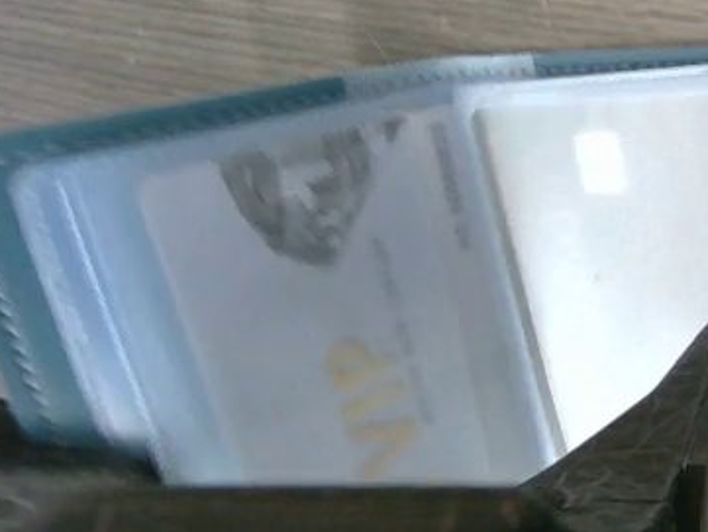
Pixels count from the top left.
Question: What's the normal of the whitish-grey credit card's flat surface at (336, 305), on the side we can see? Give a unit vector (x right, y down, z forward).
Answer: [0.48, 0.09, -0.87]

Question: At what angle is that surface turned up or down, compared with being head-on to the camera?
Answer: 8° down

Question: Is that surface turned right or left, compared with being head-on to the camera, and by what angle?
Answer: 28° right

